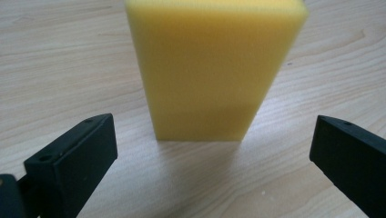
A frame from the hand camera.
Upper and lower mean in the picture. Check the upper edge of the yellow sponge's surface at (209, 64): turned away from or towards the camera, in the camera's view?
Towards.

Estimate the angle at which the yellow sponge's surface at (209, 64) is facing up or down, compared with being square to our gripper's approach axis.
Down by 37°.

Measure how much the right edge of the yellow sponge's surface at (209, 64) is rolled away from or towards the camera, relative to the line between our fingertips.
0°.

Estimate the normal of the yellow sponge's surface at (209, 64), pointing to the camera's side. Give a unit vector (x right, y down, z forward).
x=0.01, y=0.82, z=-0.58

